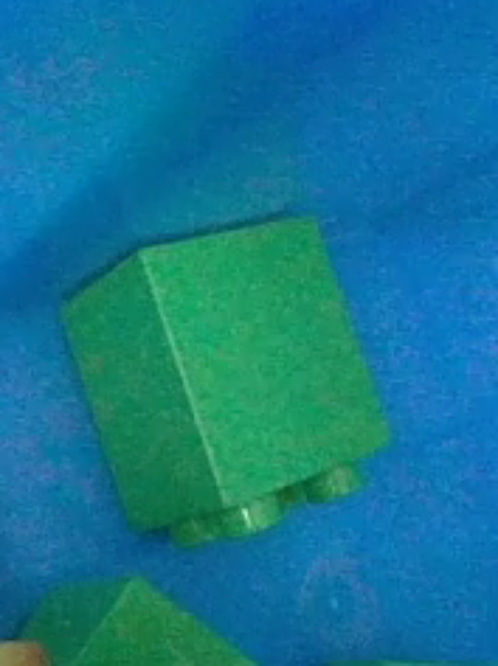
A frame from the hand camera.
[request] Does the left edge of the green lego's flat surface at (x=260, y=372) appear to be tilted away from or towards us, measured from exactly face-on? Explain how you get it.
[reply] Normal (right, down, forward): (0.49, -0.20, -0.85)
Result: Towards
